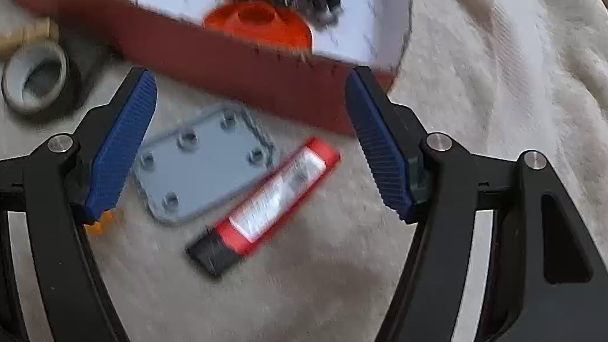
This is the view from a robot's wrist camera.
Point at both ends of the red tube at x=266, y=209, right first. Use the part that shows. x=328, y=144 and x=199, y=268
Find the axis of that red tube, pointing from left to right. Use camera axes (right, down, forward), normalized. [0.60, -0.68, 0.41]
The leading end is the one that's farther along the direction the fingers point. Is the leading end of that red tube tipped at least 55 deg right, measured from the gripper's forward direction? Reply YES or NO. NO
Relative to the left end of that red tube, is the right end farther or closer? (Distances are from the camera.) Farther
